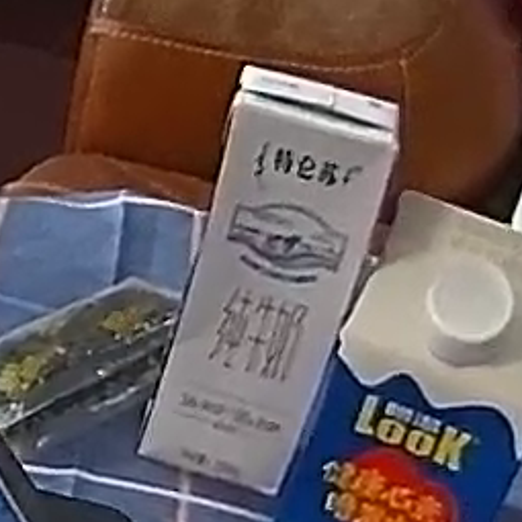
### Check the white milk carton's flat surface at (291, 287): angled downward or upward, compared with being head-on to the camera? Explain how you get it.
Normal (right, down, forward): [-0.11, 0.42, -0.90]
Result: Down.

